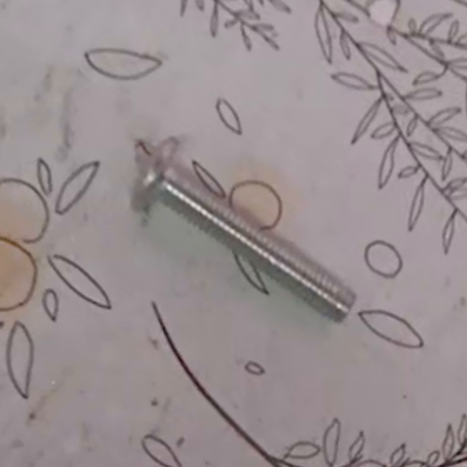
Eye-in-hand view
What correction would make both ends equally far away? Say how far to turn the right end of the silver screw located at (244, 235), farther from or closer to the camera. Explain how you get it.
Ends: right (352, 310); left (131, 156)
Axis, left to right (right, down, forward): [0.84, 0.54, -0.05]
Result: turn it farther from the camera by 2 degrees
